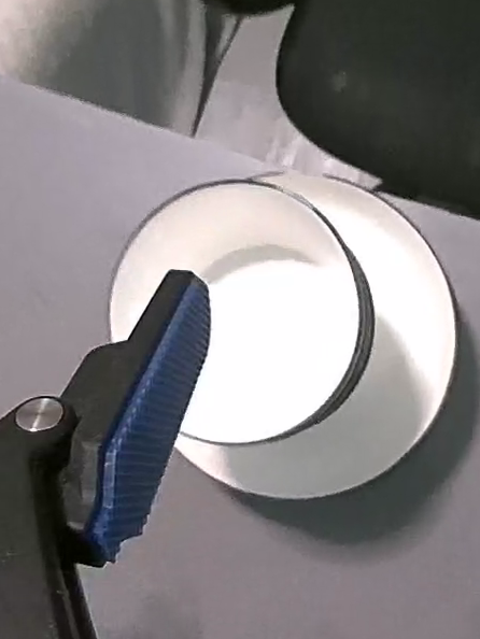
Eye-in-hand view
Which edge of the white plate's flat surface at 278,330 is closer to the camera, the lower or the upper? the lower edge
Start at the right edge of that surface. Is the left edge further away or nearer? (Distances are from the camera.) further away
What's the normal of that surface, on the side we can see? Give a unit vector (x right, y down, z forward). [-0.40, -0.15, -0.90]
